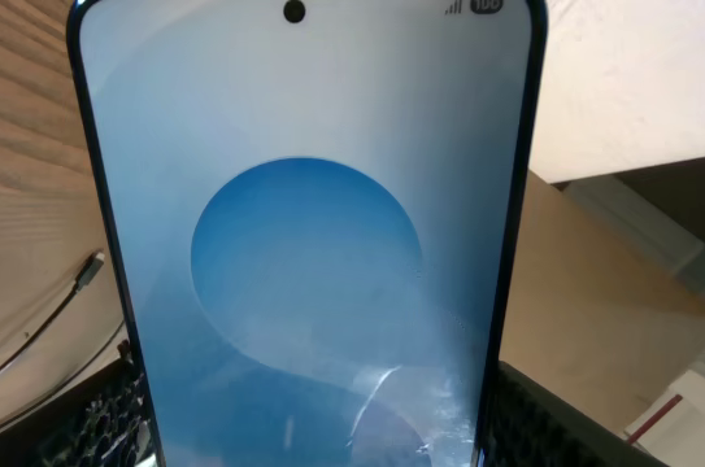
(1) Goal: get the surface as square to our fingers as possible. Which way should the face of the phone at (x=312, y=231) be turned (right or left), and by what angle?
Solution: turn it right by 3°
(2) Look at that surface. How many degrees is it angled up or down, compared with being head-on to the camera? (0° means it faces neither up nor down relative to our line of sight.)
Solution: down by 17°
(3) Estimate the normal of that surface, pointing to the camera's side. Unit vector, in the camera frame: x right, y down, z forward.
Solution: x=0.02, y=0.29, z=-0.96
